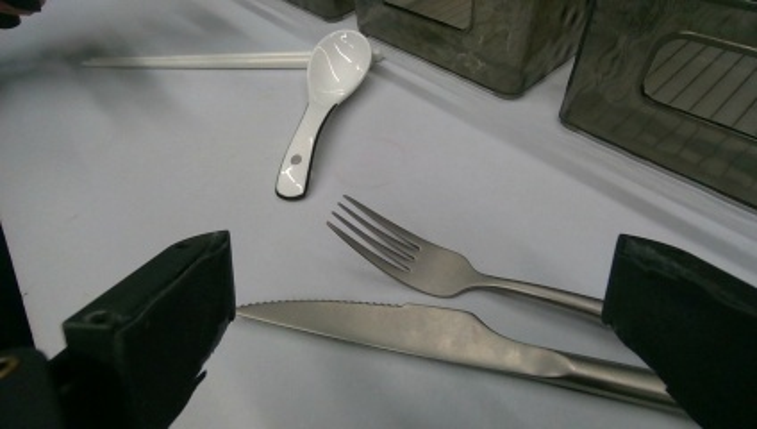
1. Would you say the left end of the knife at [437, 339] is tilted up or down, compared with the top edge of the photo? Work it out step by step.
Ends: left [241, 298]; right [678, 389]
Result: up
